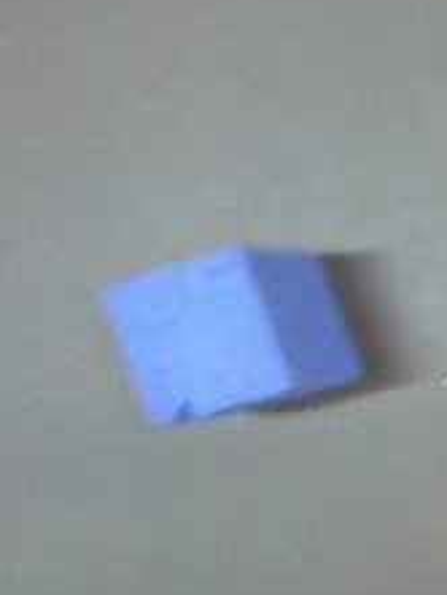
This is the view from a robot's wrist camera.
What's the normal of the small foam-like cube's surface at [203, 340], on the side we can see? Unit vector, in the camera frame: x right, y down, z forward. x=-0.53, y=0.07, z=-0.85
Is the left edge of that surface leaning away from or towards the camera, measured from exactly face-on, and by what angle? 33° away from the camera.
